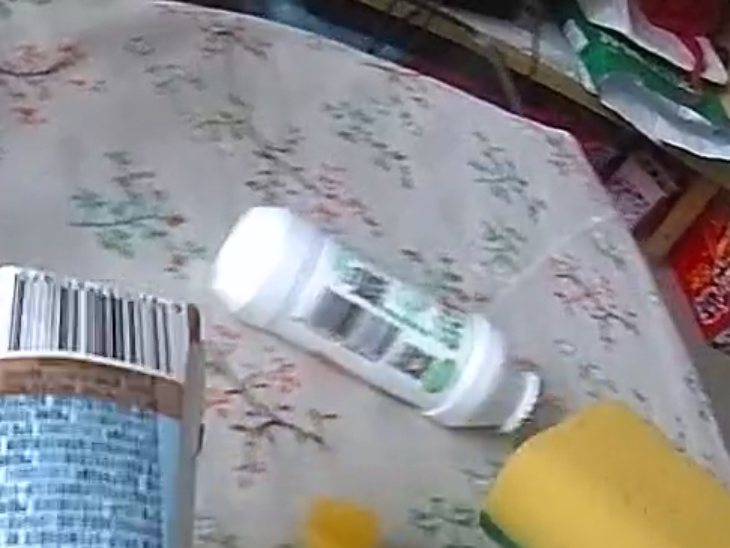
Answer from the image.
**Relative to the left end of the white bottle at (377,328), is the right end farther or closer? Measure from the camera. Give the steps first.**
Ends: right (527,420); left (224,241)
Axis, left to right (right, down, forward): (0.84, 0.48, 0.26)
Result: farther

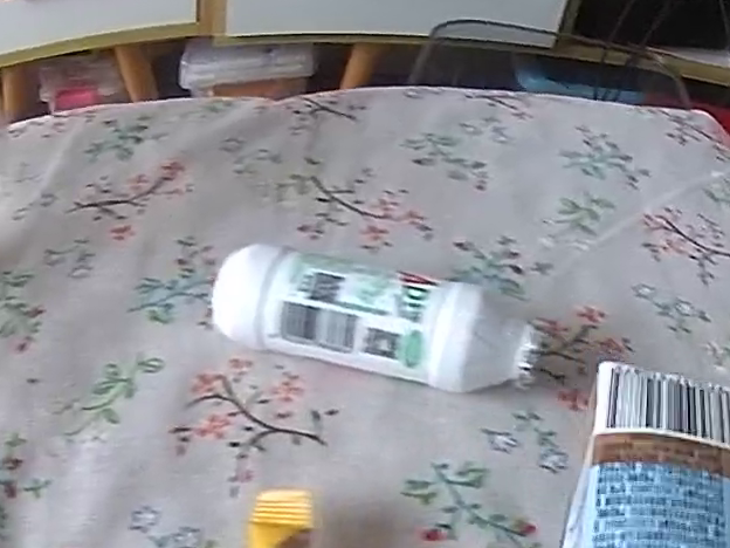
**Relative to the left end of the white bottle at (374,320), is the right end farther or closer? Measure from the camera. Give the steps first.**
Ends: right (536,360); left (213,285)
Axis, left to right (right, down, forward): (0.95, 0.23, -0.21)
Result: closer

